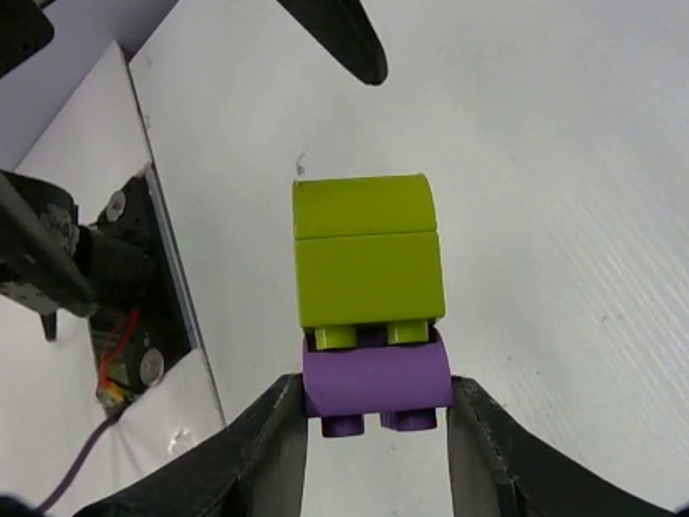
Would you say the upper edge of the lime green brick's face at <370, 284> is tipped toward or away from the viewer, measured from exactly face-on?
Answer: Away from the viewer.
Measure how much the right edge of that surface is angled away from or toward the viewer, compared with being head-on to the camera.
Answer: 2° away from the viewer.
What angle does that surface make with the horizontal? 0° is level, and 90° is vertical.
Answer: 40°.
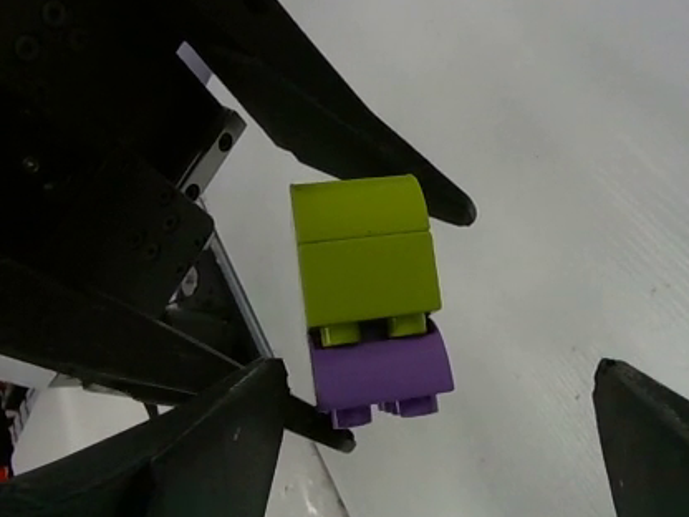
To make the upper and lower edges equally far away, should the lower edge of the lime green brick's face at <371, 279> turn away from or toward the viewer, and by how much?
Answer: Turn it 7° away from the viewer.
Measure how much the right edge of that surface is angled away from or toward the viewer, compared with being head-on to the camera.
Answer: 3° away from the viewer.
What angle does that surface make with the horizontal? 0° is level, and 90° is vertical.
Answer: 51°.
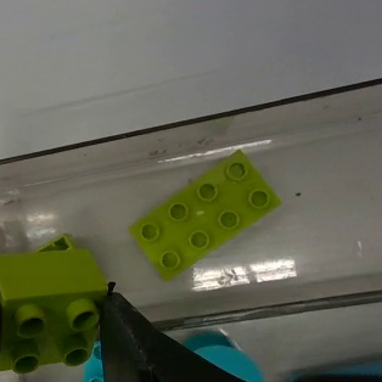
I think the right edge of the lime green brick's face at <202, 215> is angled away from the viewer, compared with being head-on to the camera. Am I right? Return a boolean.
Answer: True
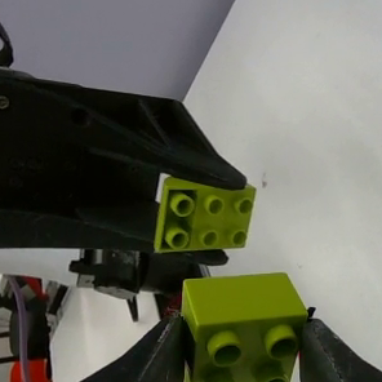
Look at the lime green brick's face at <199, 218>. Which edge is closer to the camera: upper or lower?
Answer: The upper edge.
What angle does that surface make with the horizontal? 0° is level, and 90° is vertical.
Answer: 86°.
